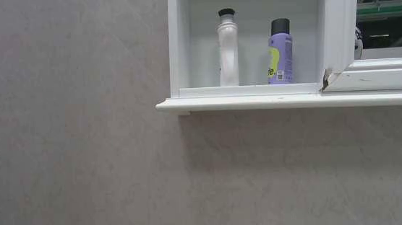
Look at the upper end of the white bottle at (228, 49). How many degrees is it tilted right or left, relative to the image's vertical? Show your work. Ends: upper (227, 8); lower (230, 85)
Result: 2 degrees left
